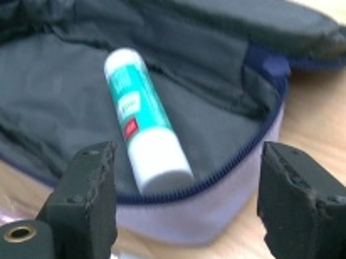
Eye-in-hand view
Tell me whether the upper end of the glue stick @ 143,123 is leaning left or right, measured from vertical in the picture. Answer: Left.
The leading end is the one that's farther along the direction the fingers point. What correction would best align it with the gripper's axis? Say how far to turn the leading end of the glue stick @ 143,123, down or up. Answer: Turn it down by 31 degrees.
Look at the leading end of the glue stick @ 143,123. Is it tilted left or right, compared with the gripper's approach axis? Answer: Left.
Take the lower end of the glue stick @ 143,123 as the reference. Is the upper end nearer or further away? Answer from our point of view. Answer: Further away.
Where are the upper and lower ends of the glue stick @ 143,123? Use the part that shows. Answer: 118,50 and 168,193
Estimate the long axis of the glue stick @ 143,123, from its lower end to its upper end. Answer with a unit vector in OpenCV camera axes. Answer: [-0.29, -0.69, 0.66]
